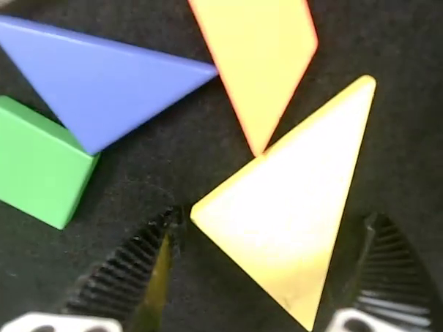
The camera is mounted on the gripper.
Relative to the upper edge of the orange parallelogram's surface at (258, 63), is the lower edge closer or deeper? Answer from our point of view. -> Deeper.
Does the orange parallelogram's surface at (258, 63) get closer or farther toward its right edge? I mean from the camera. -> Farther.
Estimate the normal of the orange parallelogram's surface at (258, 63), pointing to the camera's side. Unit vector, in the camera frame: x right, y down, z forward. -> (0.10, 0.42, -0.90)
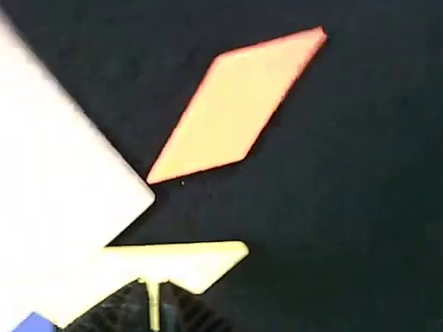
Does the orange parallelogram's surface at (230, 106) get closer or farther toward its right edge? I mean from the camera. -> Farther.
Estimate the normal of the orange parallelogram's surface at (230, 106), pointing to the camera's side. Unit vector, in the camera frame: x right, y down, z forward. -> (0.22, 0.16, -0.96)
